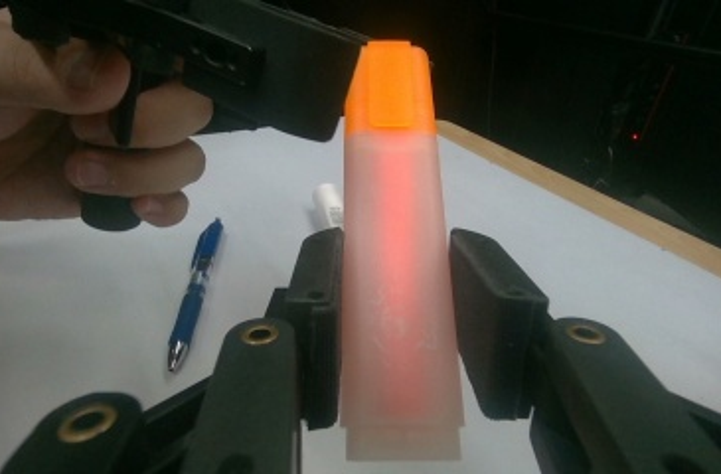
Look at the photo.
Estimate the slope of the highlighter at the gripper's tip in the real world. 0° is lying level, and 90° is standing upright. 35°
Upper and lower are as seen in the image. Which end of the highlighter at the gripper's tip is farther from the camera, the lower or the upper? upper
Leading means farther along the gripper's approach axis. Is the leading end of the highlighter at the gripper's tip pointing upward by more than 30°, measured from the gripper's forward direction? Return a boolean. true
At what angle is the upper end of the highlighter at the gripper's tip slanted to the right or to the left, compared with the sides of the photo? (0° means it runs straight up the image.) 2° left
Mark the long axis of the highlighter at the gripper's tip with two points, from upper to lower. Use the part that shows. 388,41 and 400,460
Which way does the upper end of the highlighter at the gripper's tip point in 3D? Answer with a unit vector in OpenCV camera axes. x=0.00, y=-0.93, z=0.36
